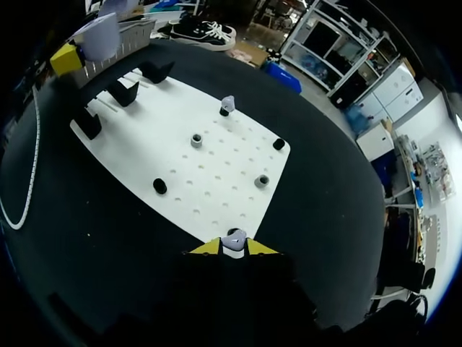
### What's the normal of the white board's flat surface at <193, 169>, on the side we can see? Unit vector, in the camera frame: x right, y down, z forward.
[0.27, -0.38, -0.89]

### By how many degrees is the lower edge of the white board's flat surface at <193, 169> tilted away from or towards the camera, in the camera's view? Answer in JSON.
{"direction": "towards", "degrees": 24}

